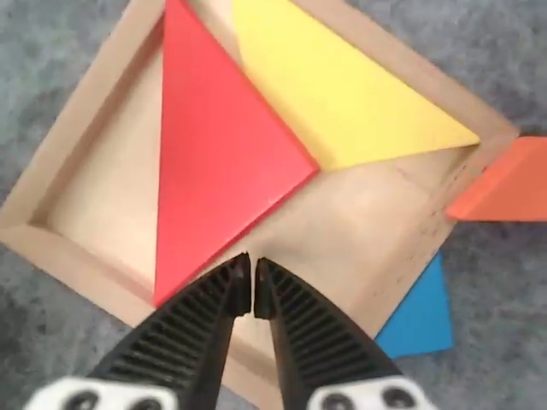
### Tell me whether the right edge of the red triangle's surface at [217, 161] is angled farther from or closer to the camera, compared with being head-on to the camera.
Closer.

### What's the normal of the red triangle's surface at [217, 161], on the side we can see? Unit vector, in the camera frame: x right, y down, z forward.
x=-0.07, y=0.12, z=-0.99

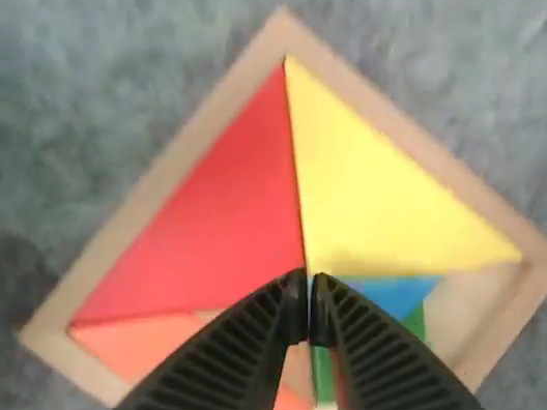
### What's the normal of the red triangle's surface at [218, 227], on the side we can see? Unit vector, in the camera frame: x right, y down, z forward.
x=-0.01, y=-0.02, z=-1.00

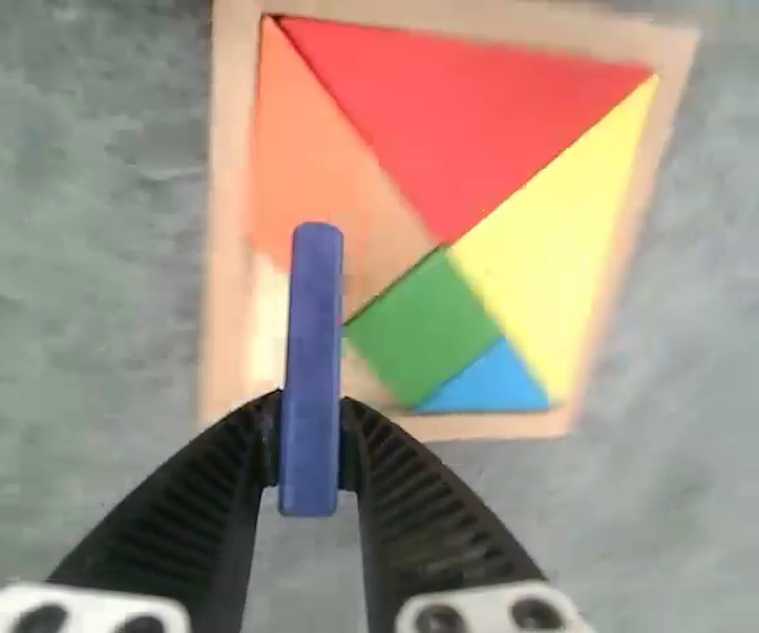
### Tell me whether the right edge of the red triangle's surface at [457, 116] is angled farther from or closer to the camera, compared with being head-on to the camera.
Farther.

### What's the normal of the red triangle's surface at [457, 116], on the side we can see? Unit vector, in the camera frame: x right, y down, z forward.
x=0.37, y=0.37, z=-0.85

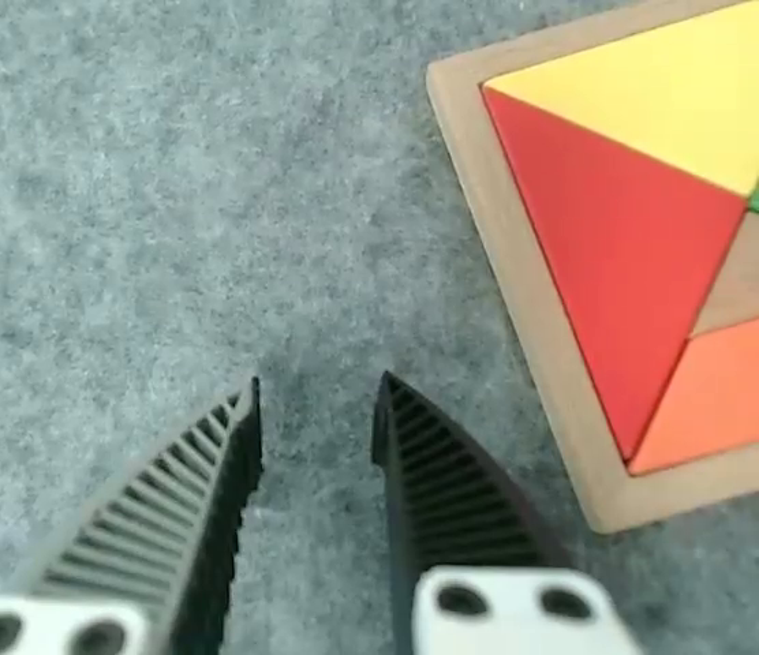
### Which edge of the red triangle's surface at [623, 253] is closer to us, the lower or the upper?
Lower.

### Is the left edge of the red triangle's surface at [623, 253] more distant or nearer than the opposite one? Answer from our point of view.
Nearer.

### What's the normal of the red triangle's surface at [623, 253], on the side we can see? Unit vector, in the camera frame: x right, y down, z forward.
x=0.08, y=-0.12, z=-0.99

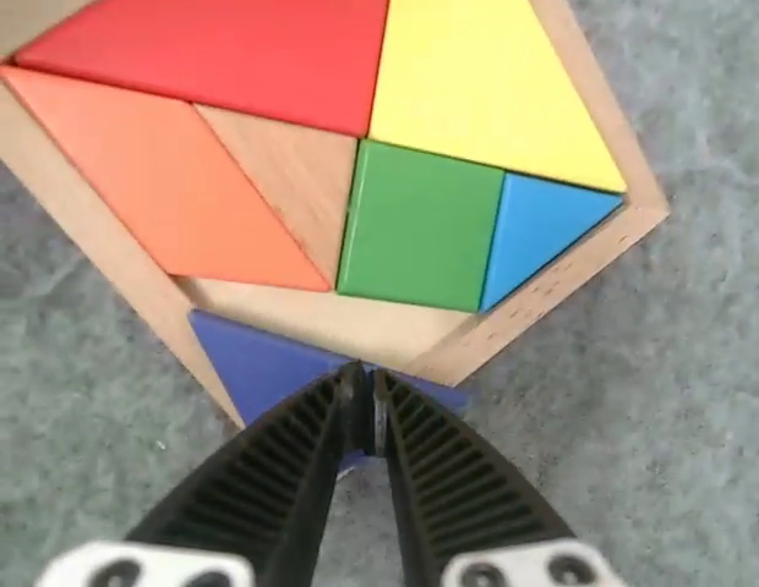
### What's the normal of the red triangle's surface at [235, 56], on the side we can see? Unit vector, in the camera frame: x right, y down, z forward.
x=0.26, y=0.11, z=-0.96

